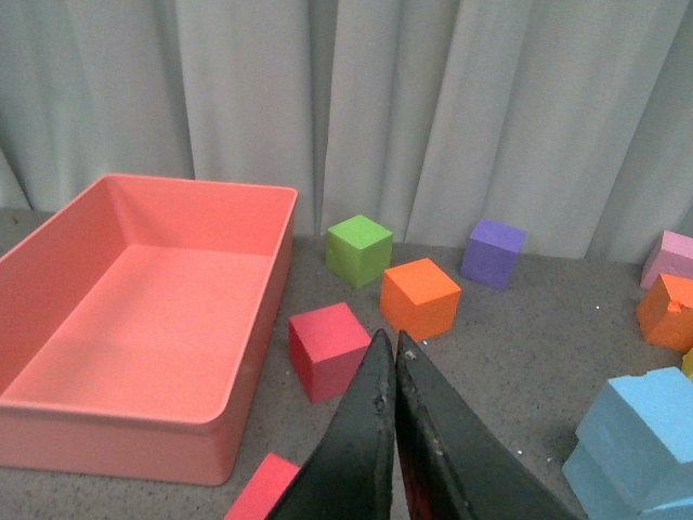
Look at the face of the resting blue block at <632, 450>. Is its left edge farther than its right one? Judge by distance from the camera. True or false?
true
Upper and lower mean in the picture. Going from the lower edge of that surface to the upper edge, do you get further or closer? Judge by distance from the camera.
closer
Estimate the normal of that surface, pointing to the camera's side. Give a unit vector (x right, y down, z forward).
[-0.98, 0.09, -0.19]
